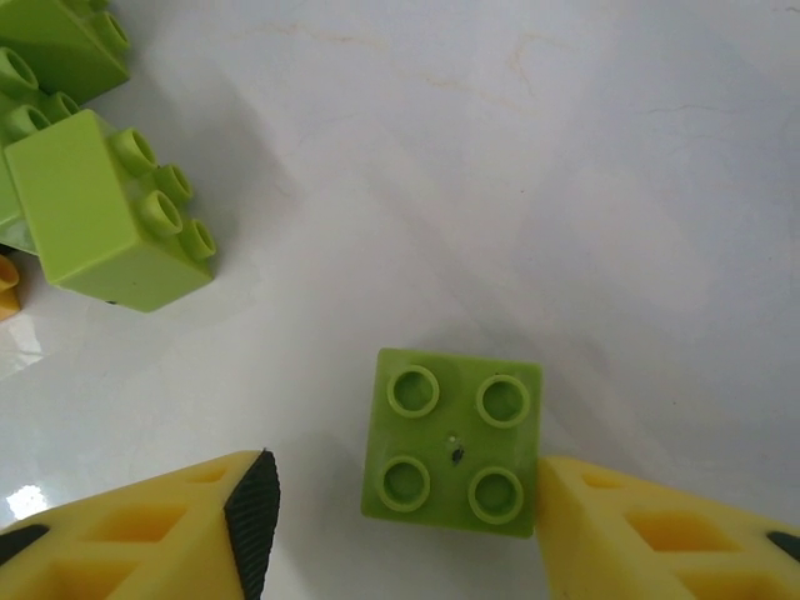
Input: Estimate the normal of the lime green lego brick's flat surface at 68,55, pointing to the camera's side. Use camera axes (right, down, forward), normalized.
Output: [0.48, 0.85, -0.21]
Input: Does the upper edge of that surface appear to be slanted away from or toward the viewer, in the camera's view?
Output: Toward the viewer.
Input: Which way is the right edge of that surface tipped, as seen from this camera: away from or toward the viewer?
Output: Away from the viewer.
